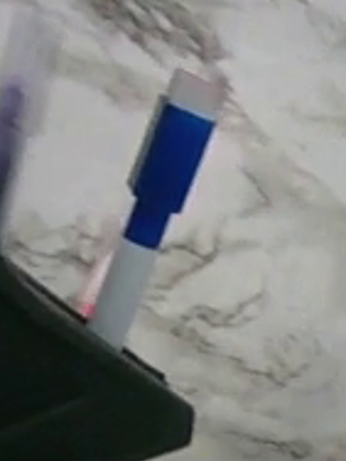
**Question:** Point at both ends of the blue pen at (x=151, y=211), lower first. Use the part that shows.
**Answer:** (x=104, y=343) and (x=201, y=77)

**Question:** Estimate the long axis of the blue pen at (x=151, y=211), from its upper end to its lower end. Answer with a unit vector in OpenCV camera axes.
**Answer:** (-0.35, 0.89, 0.30)

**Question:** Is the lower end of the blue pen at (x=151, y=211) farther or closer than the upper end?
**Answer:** Farther

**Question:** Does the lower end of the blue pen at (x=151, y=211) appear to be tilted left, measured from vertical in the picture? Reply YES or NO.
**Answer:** YES

